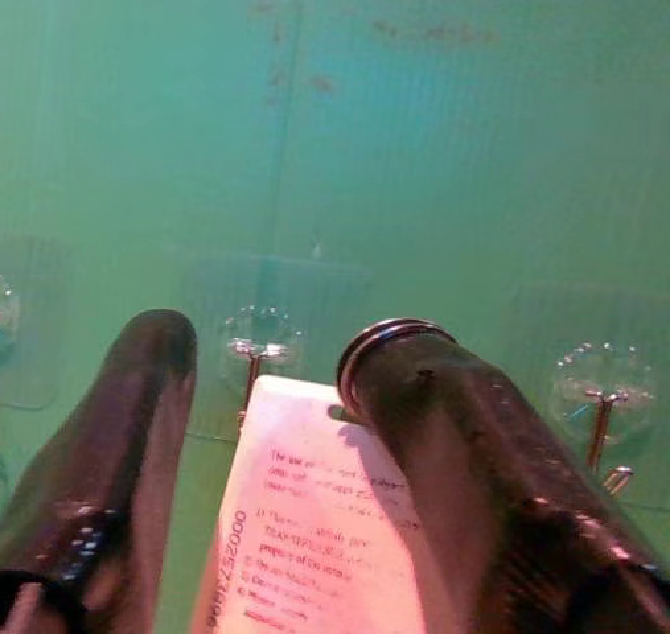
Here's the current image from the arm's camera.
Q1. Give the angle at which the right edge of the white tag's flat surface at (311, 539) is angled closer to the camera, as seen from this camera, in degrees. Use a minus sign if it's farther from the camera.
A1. 24

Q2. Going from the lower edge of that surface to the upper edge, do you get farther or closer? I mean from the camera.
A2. Farther

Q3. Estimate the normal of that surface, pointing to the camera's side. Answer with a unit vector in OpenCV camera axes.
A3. [-0.37, -0.51, -0.78]

